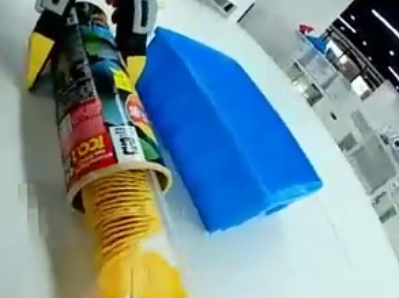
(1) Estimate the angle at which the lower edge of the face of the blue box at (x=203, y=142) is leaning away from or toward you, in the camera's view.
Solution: 1° away from me
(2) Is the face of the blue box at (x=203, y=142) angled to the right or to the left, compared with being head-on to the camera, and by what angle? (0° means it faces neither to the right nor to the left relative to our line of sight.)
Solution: 42° to the left
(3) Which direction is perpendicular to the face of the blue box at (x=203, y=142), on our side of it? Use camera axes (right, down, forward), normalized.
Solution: [-0.68, 0.02, -0.74]
